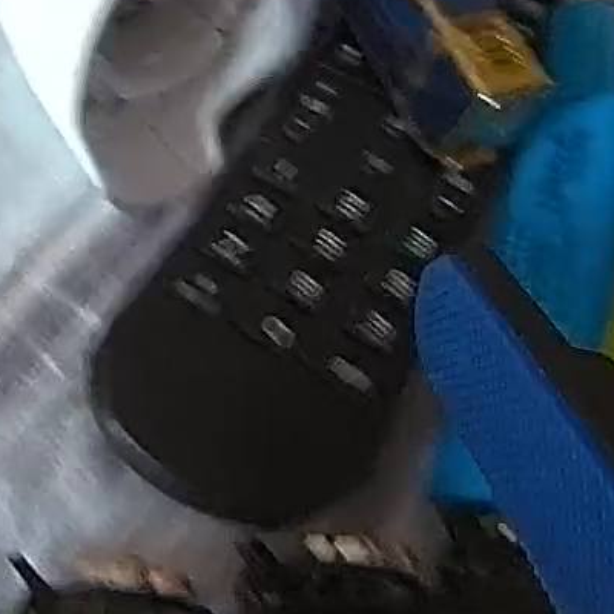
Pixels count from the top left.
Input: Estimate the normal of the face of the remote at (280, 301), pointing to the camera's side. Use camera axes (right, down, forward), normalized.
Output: (0.22, -0.43, -0.88)
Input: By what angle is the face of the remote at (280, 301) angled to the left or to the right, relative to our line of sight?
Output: Right by 12°.
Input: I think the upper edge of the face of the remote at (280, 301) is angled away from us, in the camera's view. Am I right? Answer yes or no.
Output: Yes.
